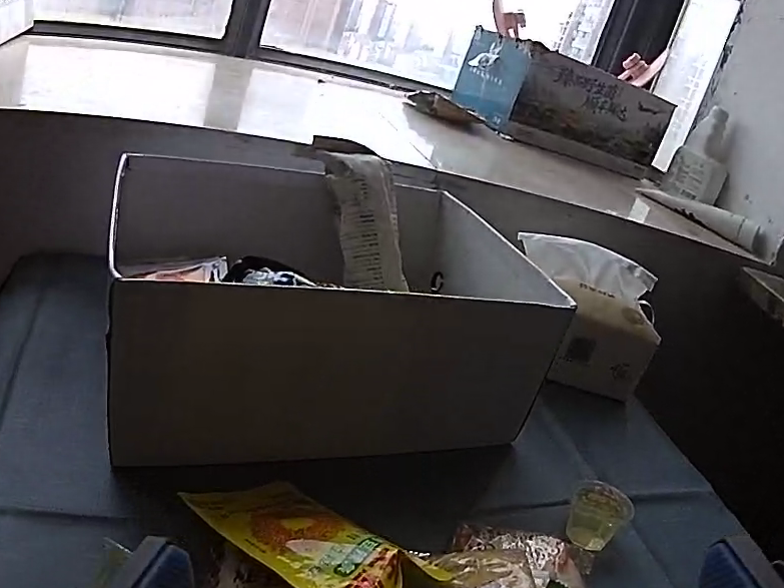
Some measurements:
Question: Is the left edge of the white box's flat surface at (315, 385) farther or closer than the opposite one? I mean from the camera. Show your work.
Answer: Normal (right, down, forward): x=0.36, y=0.49, z=-0.79
Result: Closer.

